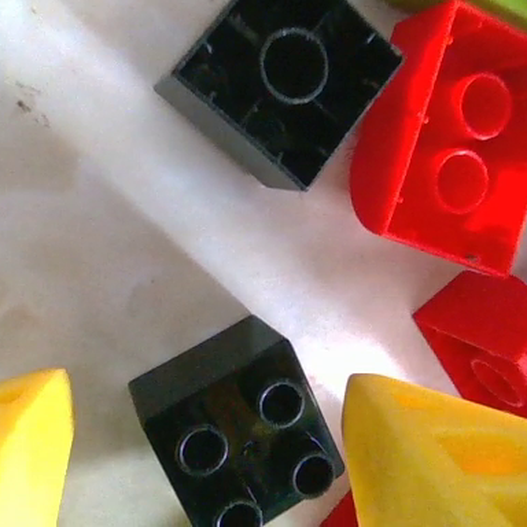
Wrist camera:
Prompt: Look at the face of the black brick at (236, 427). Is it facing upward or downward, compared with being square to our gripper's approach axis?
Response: up

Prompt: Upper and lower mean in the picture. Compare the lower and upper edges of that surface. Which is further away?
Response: lower

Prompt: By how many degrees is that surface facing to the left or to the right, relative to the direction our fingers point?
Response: right by 14°

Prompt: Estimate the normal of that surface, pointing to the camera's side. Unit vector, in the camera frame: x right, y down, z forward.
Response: [0.33, 0.13, -0.94]

